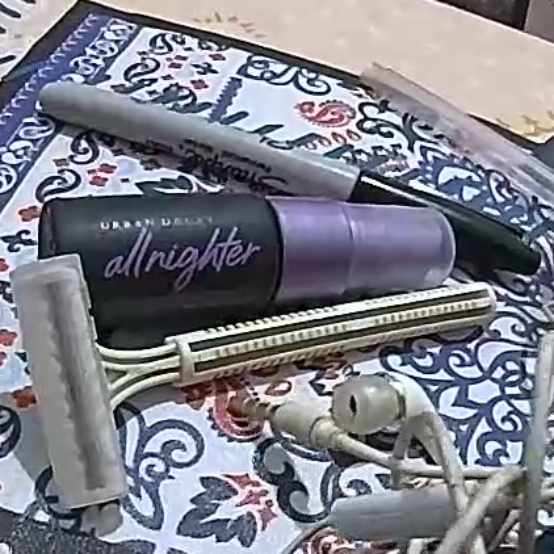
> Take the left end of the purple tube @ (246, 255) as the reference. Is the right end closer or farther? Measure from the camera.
farther
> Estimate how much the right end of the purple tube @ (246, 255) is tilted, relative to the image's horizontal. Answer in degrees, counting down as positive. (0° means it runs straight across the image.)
-1
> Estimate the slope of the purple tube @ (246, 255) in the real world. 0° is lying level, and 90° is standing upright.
8°
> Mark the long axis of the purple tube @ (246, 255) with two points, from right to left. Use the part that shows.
(453, 255) and (40, 266)
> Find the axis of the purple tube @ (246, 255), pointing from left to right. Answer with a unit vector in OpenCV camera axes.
(0.87, -0.03, 0.48)
